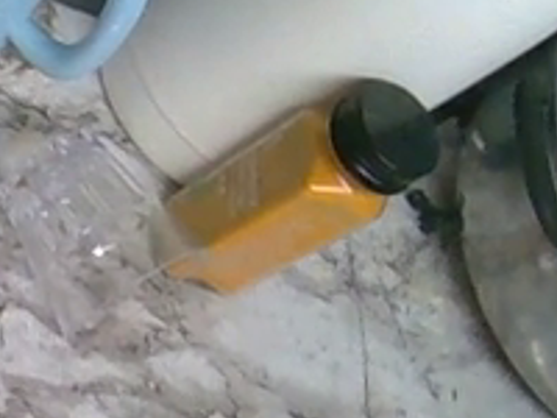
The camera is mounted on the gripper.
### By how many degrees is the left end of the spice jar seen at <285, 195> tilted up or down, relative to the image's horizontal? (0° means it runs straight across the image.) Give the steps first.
Ends: left <161, 269>; right <426, 111>
Result: 31 degrees down

